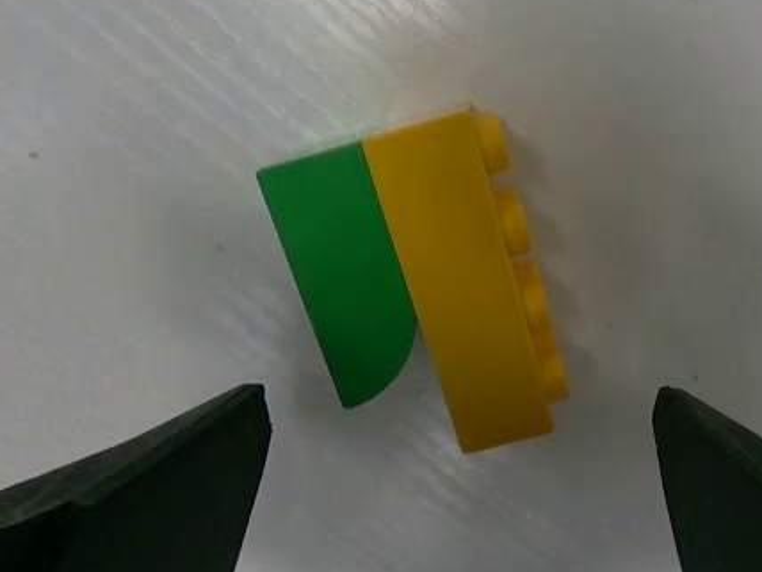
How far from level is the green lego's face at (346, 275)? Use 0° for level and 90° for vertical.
1 degree.
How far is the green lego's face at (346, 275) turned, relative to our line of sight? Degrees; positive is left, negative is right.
9
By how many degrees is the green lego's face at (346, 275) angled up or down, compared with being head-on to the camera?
Down by 17 degrees.
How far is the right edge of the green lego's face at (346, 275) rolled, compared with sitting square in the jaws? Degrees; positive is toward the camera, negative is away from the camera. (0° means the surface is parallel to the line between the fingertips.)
-3
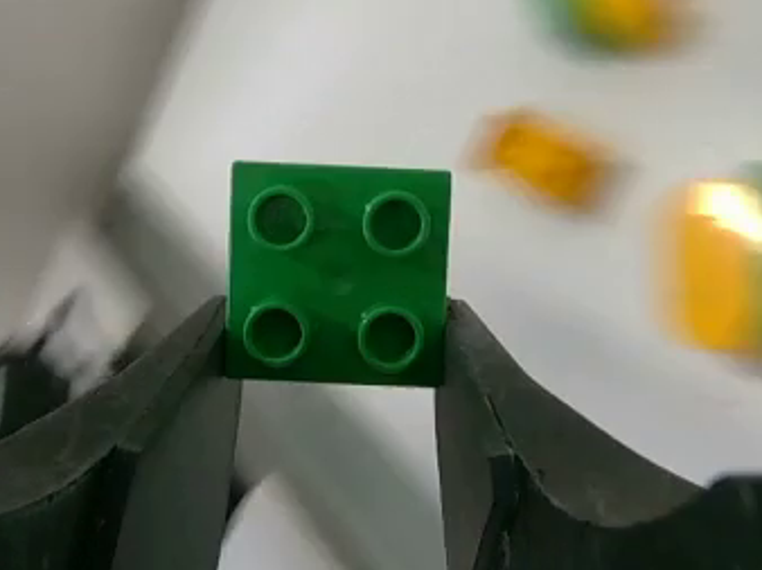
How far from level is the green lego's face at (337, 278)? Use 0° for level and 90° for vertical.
48 degrees.
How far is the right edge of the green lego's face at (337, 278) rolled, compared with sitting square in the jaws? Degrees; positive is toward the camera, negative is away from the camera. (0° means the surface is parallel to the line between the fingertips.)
2
